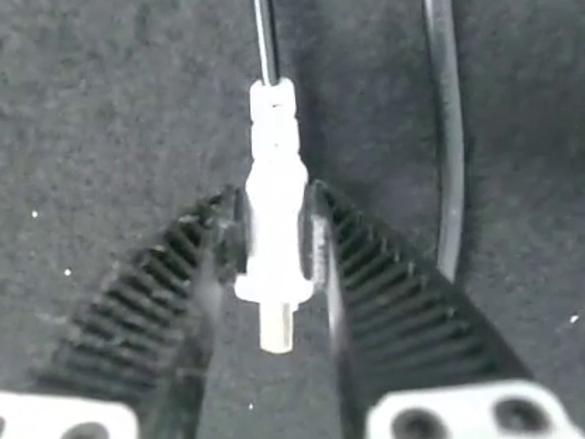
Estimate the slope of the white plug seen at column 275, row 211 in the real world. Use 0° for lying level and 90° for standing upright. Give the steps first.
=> Ends: upper column 275, row 79; lower column 274, row 352
Axis, lower to upper (right, down, forward): [0.00, -0.98, -0.21]
Up: [-0.06, 0.59, -0.81]
Result: 24 degrees
